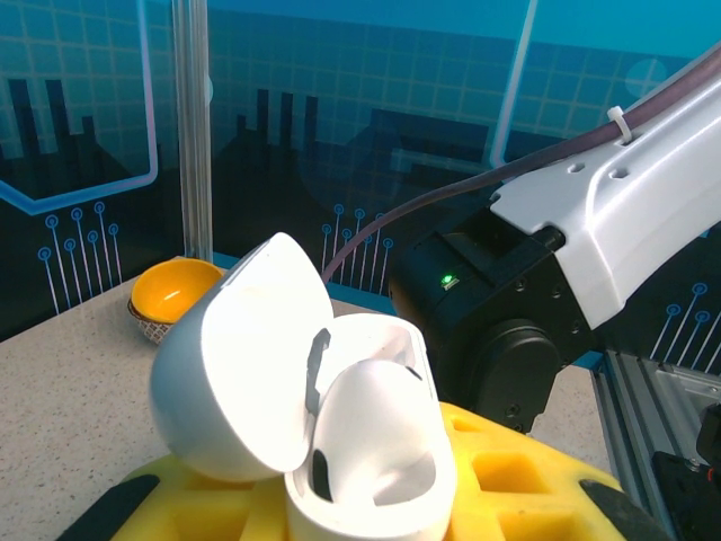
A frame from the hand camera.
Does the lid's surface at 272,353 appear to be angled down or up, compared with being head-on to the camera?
up

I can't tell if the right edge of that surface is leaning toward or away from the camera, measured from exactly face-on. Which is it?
away from the camera

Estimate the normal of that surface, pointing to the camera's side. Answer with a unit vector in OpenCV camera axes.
(0.83, -0.42, -0.37)

